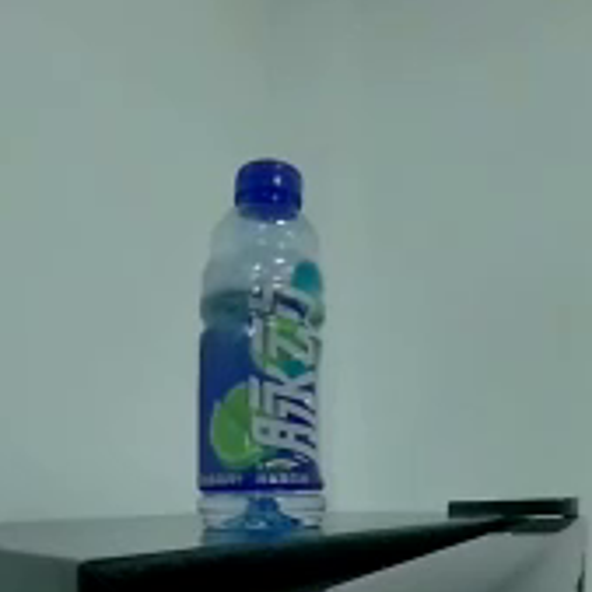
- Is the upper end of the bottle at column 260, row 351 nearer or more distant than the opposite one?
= more distant
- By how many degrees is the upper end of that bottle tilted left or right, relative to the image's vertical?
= right by 2 deg
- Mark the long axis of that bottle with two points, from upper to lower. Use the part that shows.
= column 271, row 161 and column 258, row 531
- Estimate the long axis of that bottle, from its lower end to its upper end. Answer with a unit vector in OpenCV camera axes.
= x=0.03, y=-0.91, z=0.40
